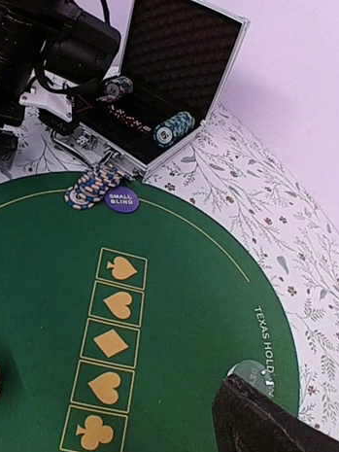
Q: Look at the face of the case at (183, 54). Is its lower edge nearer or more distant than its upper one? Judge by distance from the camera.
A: More distant
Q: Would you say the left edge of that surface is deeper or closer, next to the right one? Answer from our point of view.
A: Deeper
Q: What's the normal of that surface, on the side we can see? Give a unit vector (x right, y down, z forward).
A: x=-0.53, y=0.57, z=-0.62
